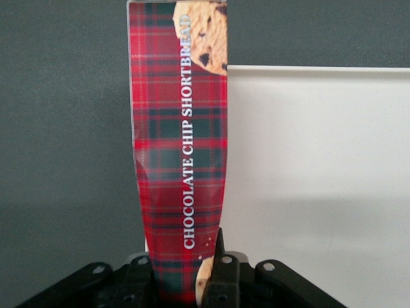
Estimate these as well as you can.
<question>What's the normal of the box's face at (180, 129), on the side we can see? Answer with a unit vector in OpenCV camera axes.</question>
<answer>[0.02, 0.14, -0.99]</answer>
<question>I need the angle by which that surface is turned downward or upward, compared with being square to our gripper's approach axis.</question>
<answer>up by 1°</answer>
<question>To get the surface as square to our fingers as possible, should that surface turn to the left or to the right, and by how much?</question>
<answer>turn it left by 1°</answer>
